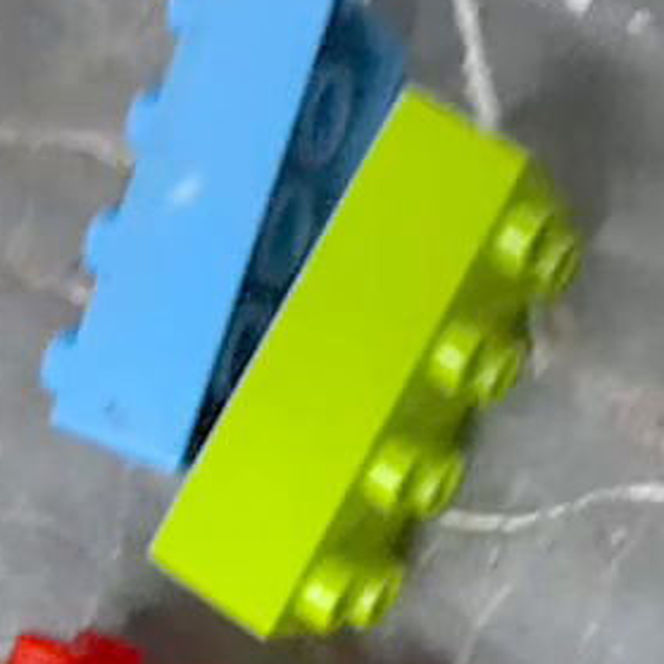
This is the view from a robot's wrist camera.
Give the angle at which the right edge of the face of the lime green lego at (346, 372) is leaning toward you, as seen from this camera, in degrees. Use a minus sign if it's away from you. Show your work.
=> Normal (right, down, forward): [-0.34, -0.14, -0.93]
Result: 20
